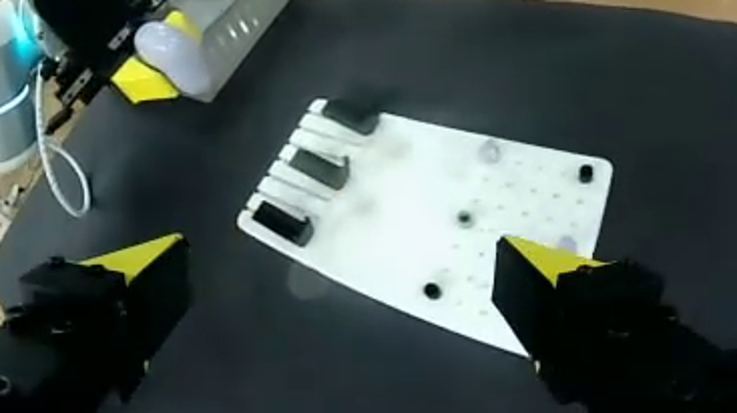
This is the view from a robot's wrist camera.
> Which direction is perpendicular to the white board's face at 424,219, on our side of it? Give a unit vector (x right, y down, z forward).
[-0.33, -0.42, -0.84]
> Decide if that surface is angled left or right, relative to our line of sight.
Left
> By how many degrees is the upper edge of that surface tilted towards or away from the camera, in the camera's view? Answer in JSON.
{"direction": "away", "degrees": 24}
